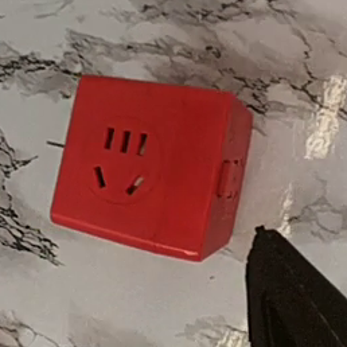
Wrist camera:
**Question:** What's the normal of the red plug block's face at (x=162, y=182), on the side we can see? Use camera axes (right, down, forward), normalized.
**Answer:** [-0.29, -0.04, -0.96]

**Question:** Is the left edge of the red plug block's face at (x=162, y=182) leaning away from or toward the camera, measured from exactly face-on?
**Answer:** Away

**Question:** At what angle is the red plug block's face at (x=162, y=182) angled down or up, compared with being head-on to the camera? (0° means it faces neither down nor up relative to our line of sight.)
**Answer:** 1 deg up

